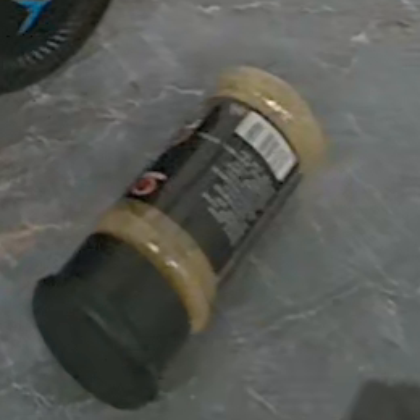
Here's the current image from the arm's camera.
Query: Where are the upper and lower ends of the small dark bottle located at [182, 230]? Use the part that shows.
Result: [290, 87] and [72, 376]
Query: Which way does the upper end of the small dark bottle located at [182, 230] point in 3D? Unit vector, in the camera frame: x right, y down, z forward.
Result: [0.54, -0.67, 0.51]
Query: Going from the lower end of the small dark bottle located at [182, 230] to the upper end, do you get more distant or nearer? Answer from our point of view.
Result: more distant
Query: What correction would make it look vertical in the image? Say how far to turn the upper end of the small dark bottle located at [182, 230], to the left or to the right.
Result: turn it 37° left
